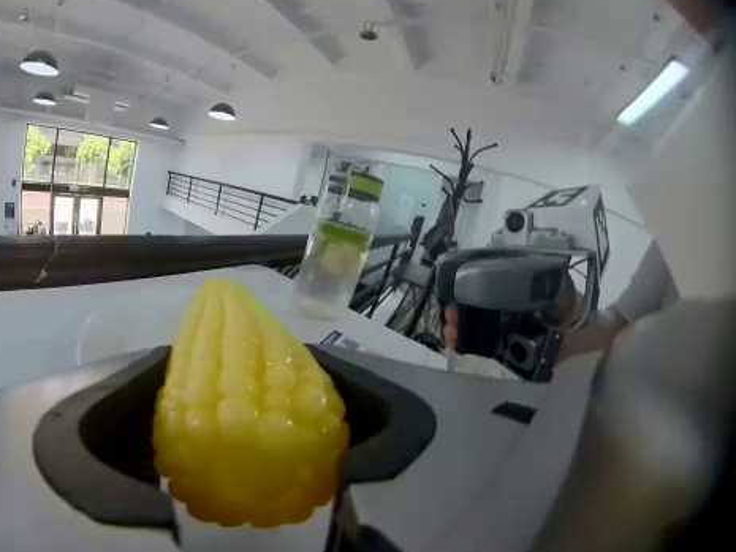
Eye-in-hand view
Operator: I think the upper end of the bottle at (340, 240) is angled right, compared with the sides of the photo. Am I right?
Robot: yes
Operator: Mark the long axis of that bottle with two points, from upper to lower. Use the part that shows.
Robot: (360, 160) and (315, 317)
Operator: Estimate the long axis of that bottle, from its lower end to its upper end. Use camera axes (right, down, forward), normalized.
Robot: [0.32, -0.92, -0.22]
